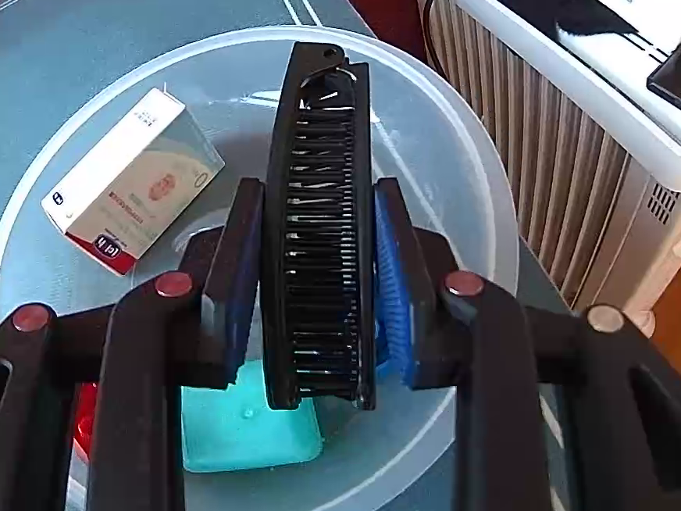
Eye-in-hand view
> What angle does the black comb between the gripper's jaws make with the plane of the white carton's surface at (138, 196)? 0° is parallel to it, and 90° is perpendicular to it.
34°
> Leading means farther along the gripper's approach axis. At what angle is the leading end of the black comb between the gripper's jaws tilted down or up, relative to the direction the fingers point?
39° up
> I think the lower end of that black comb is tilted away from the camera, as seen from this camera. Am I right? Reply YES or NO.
NO
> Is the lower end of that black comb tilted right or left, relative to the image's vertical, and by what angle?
2° left
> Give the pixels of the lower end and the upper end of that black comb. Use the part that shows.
(313, 410) and (326, 43)
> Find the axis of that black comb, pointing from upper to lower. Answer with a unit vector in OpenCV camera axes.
[-0.01, 0.97, -0.24]
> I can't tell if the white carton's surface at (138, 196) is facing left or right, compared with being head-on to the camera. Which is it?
right
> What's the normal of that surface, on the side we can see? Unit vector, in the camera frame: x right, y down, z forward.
[0.78, 0.50, -0.38]
